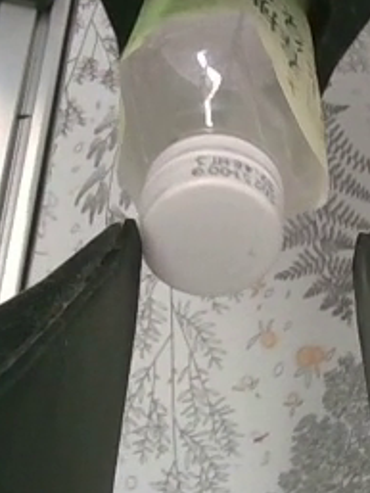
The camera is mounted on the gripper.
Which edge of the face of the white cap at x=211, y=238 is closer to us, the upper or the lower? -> The upper edge
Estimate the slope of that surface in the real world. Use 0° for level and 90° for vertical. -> 44 degrees
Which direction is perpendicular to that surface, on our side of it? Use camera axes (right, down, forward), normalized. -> x=-0.01, y=0.53, z=-0.85
